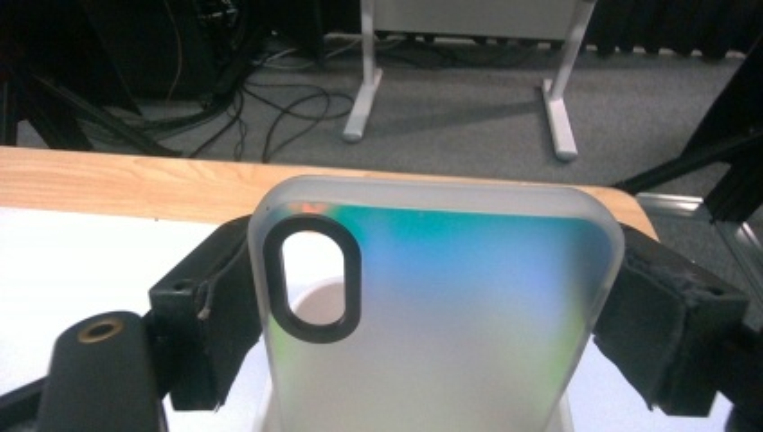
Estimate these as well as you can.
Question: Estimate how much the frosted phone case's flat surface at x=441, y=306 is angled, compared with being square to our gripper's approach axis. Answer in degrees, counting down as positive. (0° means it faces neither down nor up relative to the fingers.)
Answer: 7

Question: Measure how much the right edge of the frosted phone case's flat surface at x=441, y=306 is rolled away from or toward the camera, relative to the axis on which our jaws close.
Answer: 2 degrees toward the camera

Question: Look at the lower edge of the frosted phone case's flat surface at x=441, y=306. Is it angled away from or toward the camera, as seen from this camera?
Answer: away from the camera

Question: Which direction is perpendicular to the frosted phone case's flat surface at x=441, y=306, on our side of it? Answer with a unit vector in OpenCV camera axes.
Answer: [-0.02, 0.43, -0.90]

